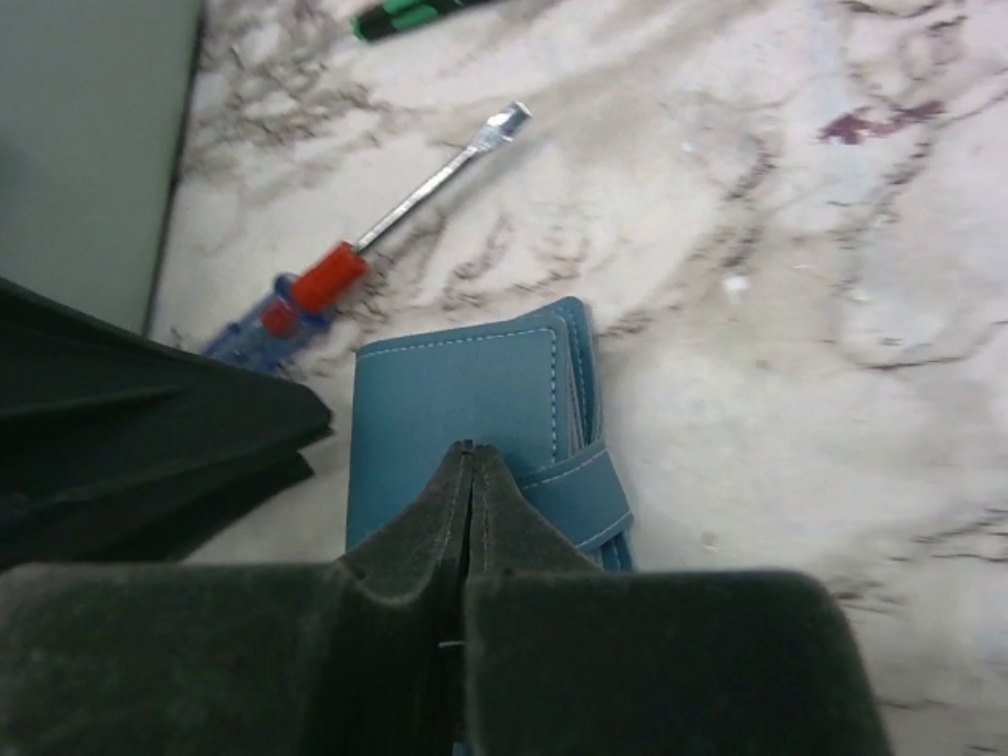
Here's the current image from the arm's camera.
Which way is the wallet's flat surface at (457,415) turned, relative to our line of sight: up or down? up
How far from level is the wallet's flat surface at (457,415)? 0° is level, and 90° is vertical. 6°
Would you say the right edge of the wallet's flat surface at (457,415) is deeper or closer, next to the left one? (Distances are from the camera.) closer
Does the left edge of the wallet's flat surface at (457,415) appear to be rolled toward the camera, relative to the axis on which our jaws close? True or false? false
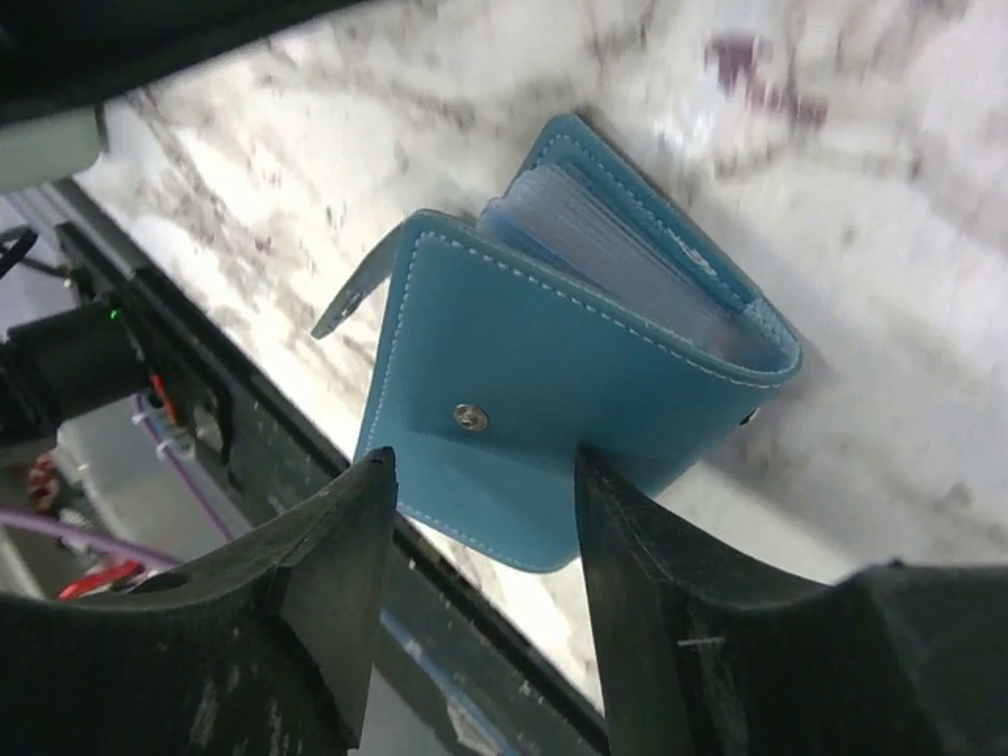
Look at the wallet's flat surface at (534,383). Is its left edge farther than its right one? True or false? true
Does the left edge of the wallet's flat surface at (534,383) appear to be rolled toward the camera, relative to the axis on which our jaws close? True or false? false
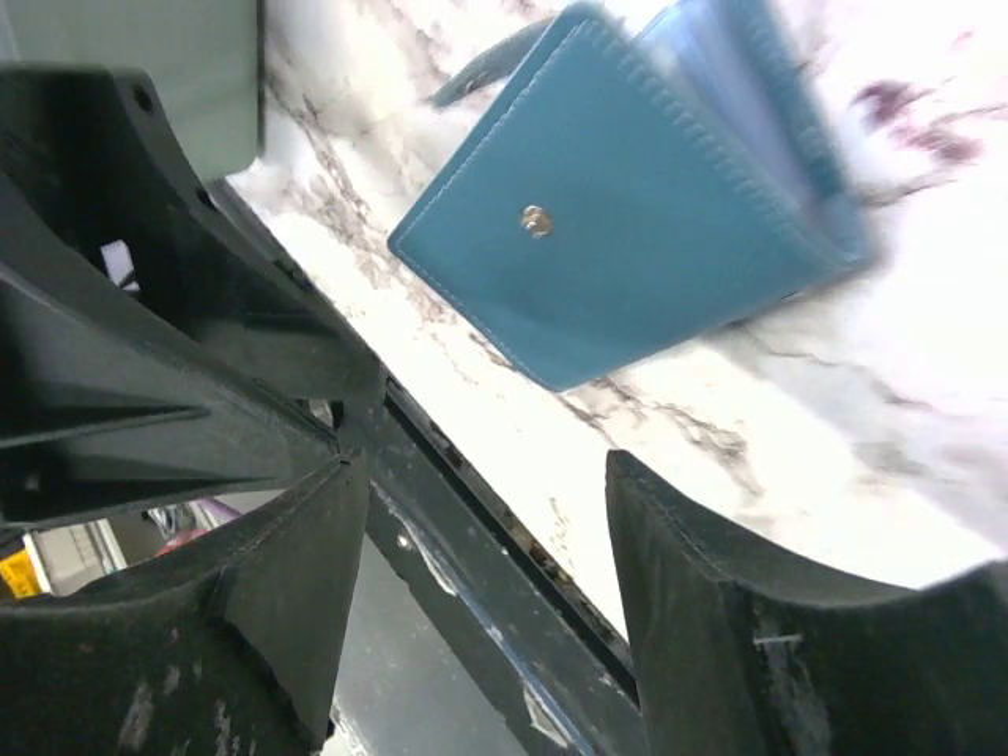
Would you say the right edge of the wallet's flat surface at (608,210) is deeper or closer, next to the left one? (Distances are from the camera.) closer
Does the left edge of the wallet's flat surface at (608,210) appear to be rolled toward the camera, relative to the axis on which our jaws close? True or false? false
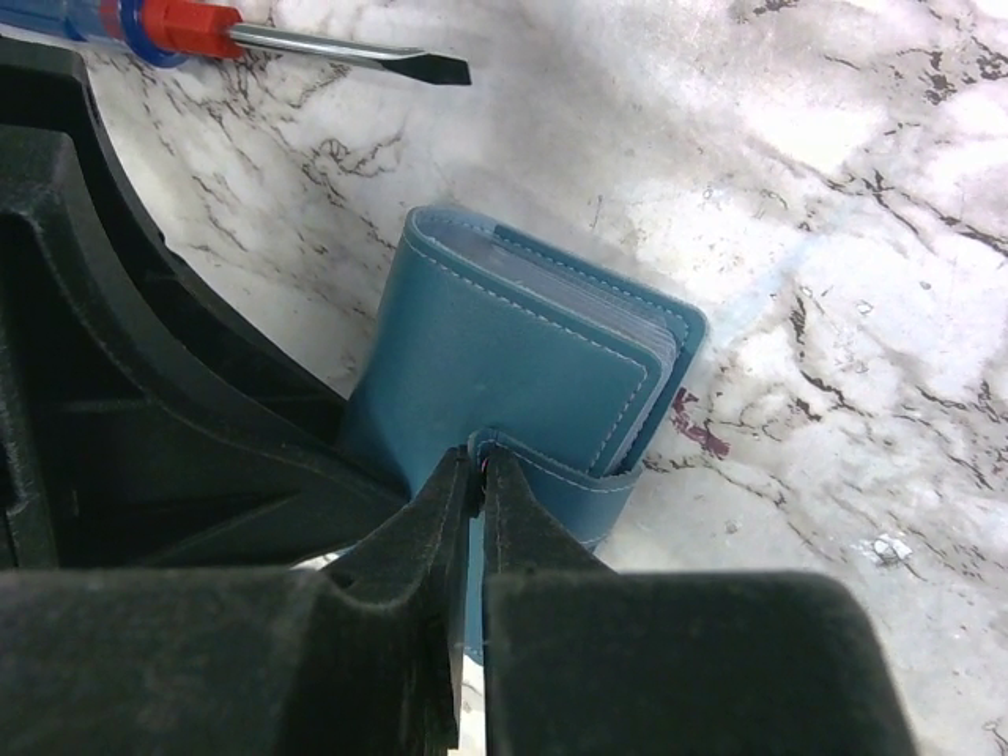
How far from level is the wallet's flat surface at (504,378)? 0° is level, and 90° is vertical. 3°
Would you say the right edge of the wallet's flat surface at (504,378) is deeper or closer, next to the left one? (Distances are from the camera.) closer
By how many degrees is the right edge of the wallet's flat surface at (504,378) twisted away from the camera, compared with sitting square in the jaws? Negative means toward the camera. -22
